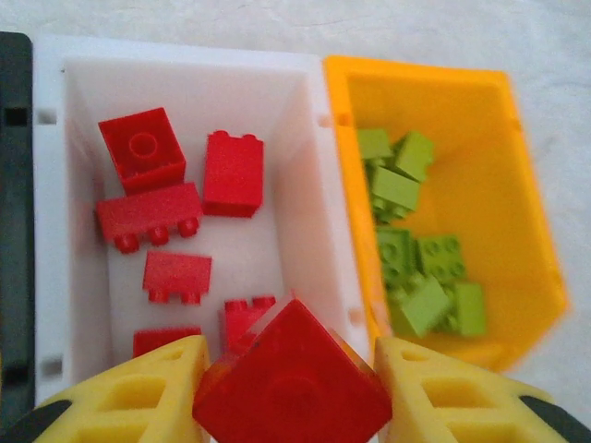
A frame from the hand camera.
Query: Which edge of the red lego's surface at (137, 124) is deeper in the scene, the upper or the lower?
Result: the upper edge
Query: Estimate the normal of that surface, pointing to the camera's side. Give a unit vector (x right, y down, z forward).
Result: x=0.36, y=-0.07, z=-0.93
